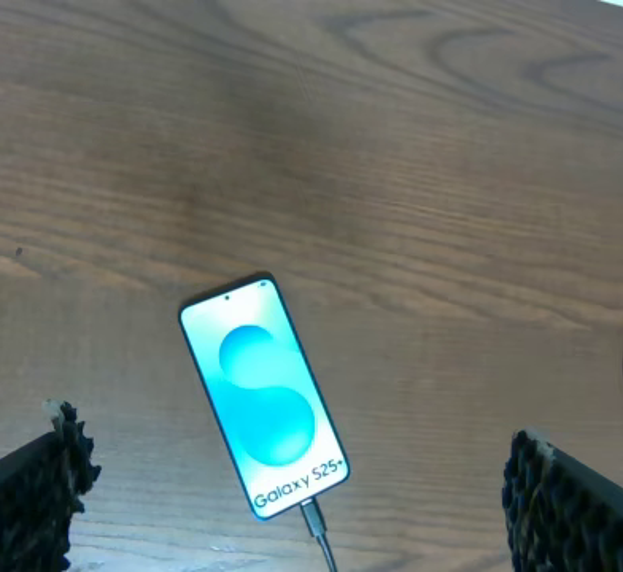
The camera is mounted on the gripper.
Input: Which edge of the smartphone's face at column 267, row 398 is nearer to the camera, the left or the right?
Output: left
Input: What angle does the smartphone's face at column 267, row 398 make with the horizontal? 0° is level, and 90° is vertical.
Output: 2°
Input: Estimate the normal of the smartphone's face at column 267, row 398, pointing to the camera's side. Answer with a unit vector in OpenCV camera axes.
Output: (0.22, -0.18, -0.96)
